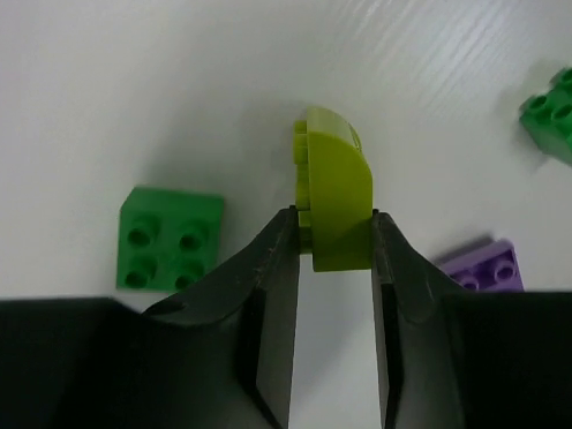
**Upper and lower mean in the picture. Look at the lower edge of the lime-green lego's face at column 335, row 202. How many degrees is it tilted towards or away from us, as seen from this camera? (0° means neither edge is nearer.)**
Away from us by 23 degrees.

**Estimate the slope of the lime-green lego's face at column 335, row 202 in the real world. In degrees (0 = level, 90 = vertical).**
5 degrees.

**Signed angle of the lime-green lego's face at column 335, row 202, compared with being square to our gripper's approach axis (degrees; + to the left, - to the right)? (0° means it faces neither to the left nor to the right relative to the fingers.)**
-7

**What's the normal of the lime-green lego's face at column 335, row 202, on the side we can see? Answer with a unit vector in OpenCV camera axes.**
x=-0.04, y=0.41, z=-0.91

